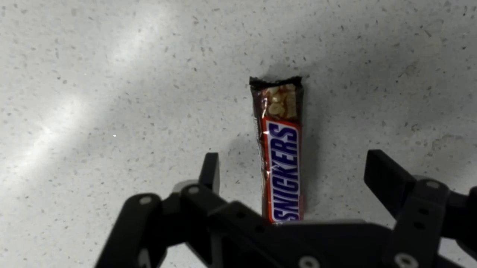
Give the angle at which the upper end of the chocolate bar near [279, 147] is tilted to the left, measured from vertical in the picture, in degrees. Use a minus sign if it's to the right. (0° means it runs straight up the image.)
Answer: 4
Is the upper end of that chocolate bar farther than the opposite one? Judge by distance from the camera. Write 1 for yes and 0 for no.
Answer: 0
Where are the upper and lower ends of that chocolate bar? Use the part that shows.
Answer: [274, 75] and [285, 222]
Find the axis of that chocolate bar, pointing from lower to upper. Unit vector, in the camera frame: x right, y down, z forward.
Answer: (-0.11, -0.96, -0.27)
